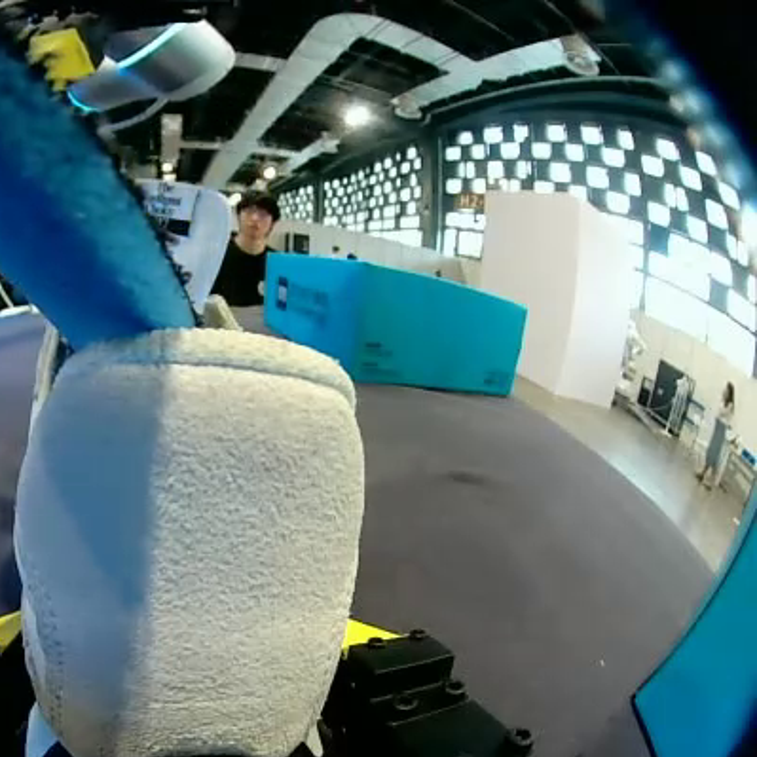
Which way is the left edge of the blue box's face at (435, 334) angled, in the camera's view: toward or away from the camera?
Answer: toward the camera
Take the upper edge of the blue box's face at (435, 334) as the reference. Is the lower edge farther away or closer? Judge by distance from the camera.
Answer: farther away
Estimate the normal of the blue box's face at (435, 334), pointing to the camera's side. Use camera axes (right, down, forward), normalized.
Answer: [0.50, 0.33, -0.80]
